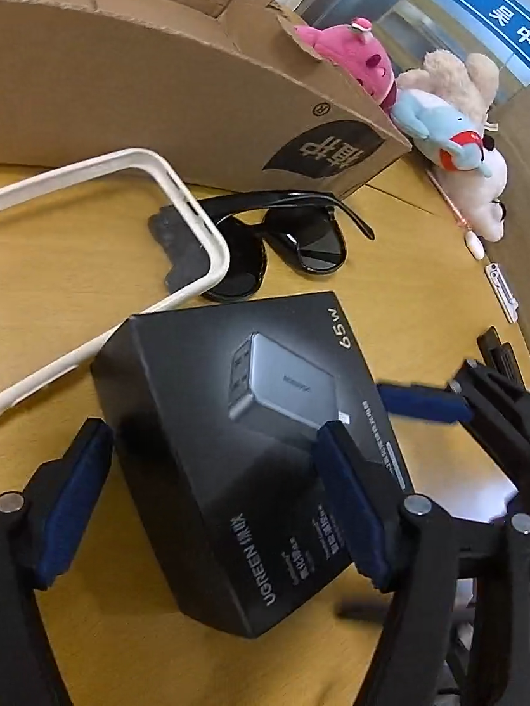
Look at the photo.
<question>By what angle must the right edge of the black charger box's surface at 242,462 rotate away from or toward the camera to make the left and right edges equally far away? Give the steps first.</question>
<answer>Normal (right, down, forward): (0.61, -0.34, -0.71)
Result: turn it toward the camera by 35 deg</answer>
